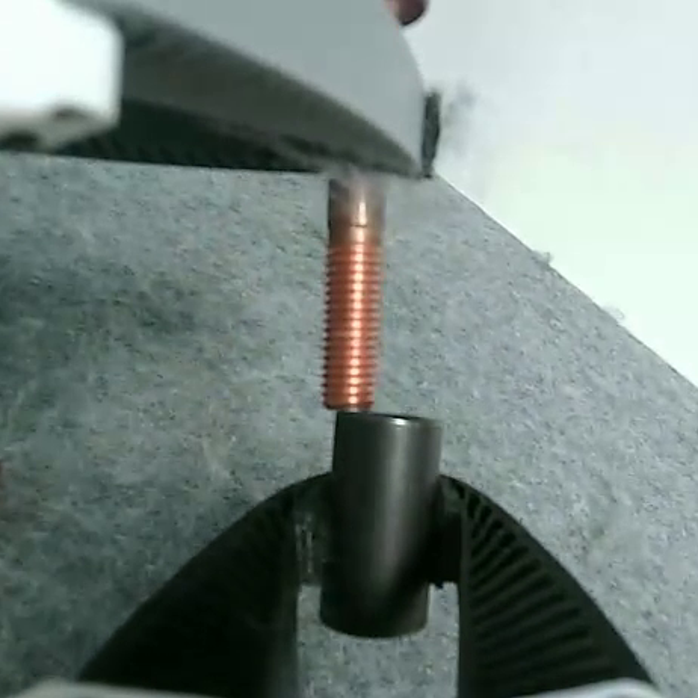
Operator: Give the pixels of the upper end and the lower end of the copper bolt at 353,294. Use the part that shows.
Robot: 358,174 and 347,409
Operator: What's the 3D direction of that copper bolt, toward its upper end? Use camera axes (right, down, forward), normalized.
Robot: x=0.05, y=-1.00, z=-0.06
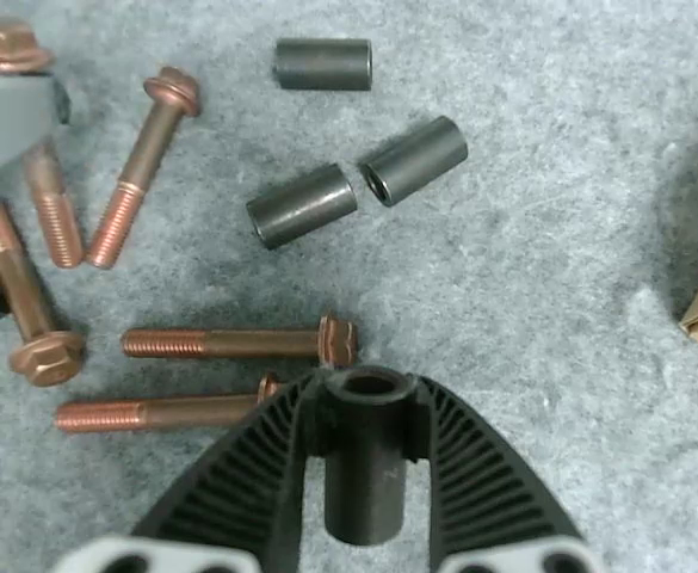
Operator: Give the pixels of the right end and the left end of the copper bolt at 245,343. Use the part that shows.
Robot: 356,341 and 121,346
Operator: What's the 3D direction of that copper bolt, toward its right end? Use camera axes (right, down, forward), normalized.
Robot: x=0.99, y=-0.03, z=-0.16
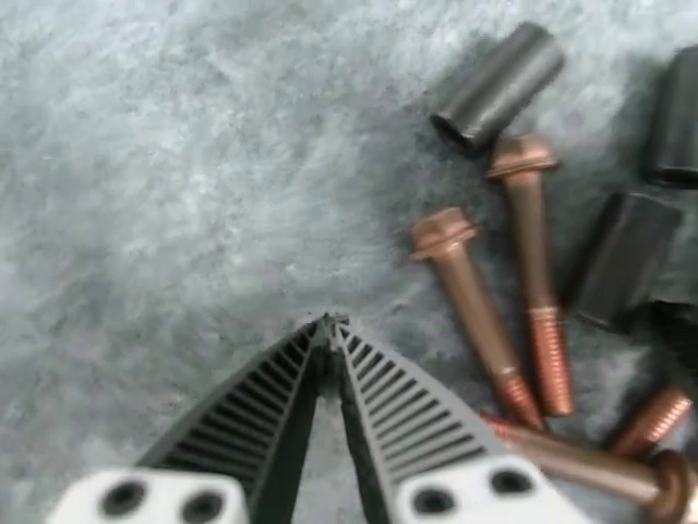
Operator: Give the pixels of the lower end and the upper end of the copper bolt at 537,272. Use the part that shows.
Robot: 559,415 and 516,135
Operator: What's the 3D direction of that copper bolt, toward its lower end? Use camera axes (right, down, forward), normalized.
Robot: x=0.17, y=0.99, z=0.04
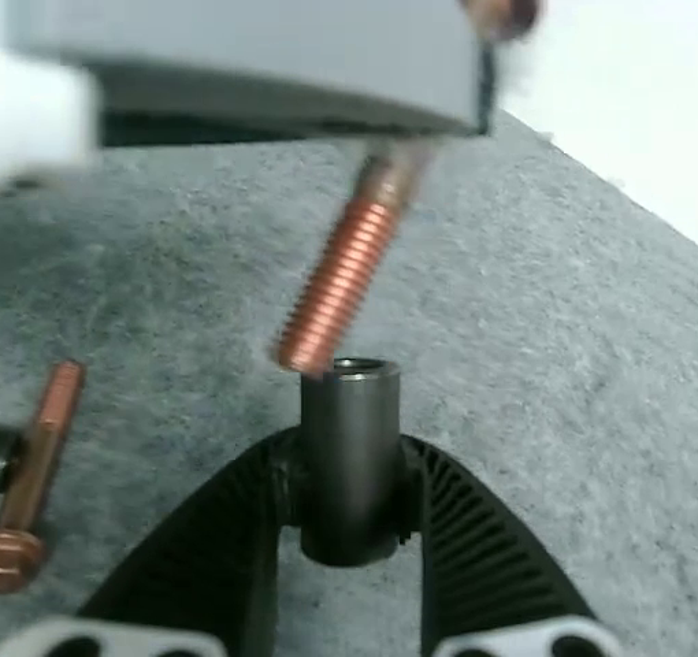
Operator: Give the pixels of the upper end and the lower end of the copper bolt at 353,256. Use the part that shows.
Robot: 410,134 and 297,373
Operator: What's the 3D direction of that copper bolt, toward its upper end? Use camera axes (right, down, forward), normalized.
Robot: x=0.42, y=-0.90, z=0.09
